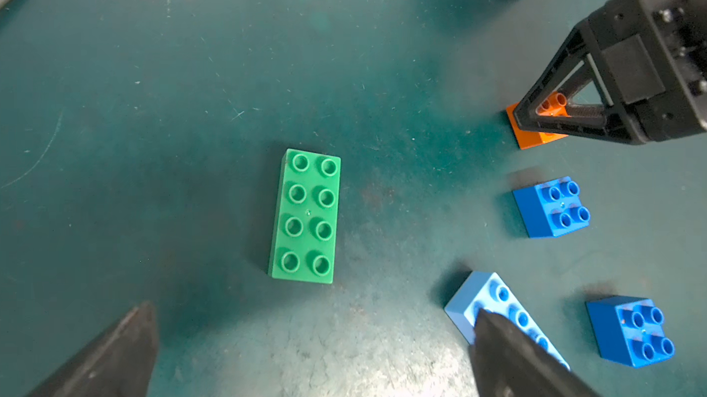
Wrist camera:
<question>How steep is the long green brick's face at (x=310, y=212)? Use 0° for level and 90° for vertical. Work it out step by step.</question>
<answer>Normal (right, down, forward): (0.31, -0.18, -0.94)
Up: (0.33, -0.16, -0.93)
Result: 2°</answer>
